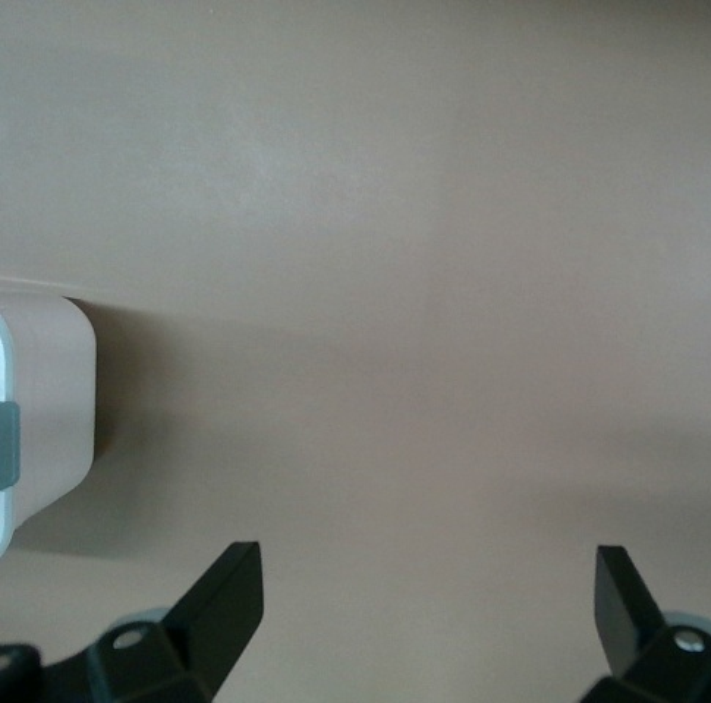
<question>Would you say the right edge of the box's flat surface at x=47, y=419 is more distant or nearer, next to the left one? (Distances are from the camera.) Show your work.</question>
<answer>Normal (right, down, forward): (0.99, 0.11, -0.01)
Result: more distant</answer>
